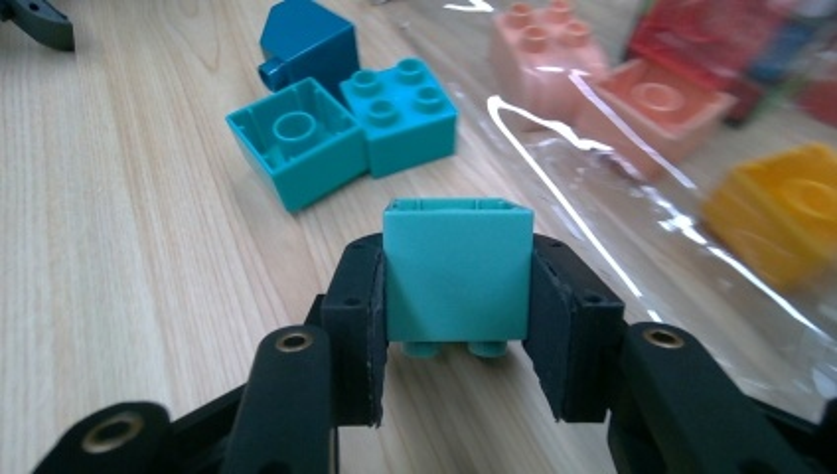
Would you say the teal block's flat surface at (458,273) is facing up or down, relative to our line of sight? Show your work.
Normal (right, down, forward): [-0.02, 0.12, -0.99]
Result: Down
